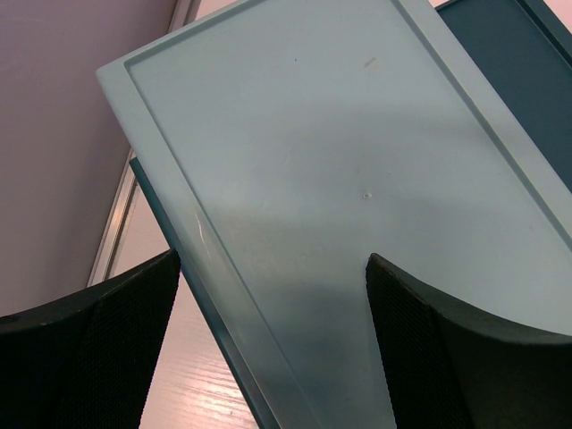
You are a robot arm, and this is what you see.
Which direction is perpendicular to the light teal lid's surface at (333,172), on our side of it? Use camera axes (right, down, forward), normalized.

[0.01, -0.24, -0.97]

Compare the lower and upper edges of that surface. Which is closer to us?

Lower.

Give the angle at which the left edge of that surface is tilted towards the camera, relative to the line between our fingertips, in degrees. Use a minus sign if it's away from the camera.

1

